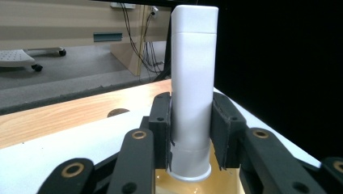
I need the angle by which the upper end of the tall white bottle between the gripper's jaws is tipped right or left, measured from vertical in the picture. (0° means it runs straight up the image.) right by 3 degrees
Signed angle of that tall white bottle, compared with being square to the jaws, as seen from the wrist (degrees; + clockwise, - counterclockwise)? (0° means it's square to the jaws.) 2
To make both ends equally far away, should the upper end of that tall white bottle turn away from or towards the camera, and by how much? turn it away from the camera by 16 degrees
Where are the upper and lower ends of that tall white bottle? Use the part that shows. (198, 5) and (187, 181)
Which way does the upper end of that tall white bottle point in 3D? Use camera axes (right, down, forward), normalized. x=0.03, y=-0.97, z=-0.23
